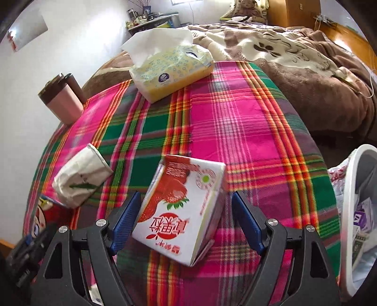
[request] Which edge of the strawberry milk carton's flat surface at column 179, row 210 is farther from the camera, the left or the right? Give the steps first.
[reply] Normal (right, down, forward): [-0.31, -0.51, -0.80]
Result: Left.
